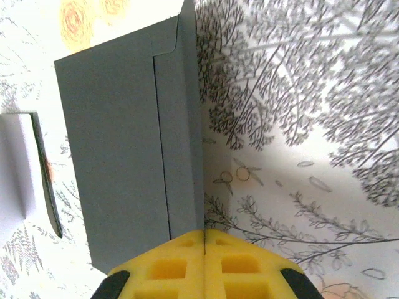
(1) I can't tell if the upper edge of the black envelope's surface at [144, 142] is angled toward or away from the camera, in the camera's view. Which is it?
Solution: toward
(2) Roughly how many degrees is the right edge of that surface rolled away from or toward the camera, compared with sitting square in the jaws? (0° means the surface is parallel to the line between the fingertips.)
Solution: toward by 36 degrees
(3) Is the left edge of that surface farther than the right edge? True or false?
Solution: true
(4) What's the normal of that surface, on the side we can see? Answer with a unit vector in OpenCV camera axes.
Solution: [-0.58, 0.20, -0.79]
